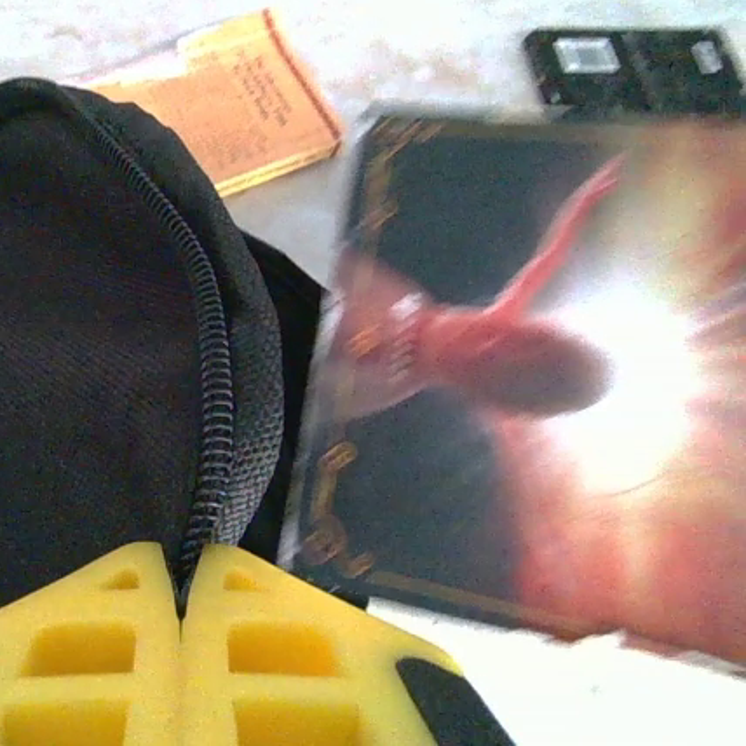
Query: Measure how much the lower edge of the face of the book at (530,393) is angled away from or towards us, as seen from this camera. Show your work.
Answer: Normal (right, down, forward): (0.00, -0.12, -0.99)
Result: 6° towards
